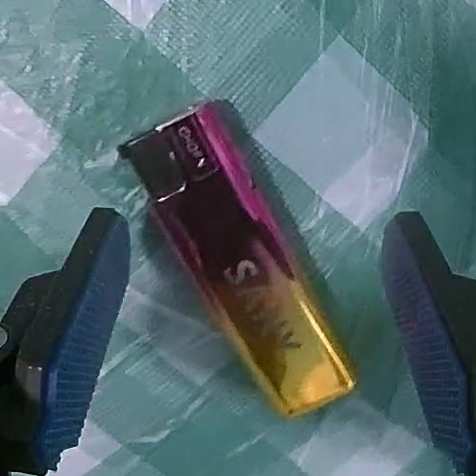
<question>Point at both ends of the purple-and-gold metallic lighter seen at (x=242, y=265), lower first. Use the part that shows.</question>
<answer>(x=320, y=407) and (x=168, y=120)</answer>
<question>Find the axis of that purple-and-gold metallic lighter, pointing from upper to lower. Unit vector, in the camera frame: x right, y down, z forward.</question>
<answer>[0.43, 0.85, 0.30]</answer>
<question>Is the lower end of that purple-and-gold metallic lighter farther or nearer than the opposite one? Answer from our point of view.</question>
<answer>Farther</answer>
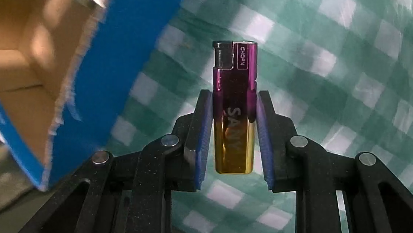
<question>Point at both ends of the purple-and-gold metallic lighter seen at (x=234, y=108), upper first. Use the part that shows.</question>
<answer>(x=234, y=41) and (x=233, y=174)</answer>
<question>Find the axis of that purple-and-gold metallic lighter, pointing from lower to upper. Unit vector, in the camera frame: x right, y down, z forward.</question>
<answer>[-0.02, -0.95, -0.30]</answer>
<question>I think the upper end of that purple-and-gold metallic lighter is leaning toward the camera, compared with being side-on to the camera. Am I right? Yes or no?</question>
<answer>Yes</answer>
